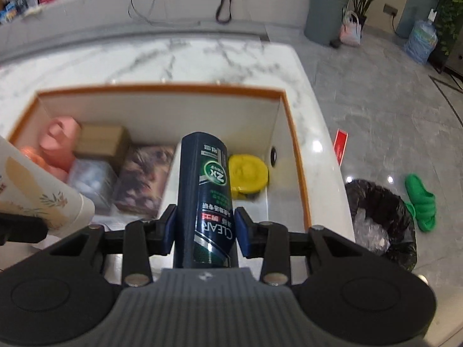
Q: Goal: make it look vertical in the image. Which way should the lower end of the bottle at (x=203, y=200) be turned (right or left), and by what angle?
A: turn it left by 1°
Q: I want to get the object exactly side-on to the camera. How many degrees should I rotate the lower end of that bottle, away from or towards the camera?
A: turn it away from the camera by 33°
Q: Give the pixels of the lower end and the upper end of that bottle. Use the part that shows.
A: (x=205, y=268) and (x=202, y=131)
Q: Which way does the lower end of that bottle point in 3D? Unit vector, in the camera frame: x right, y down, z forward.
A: (0.09, 0.80, -0.59)
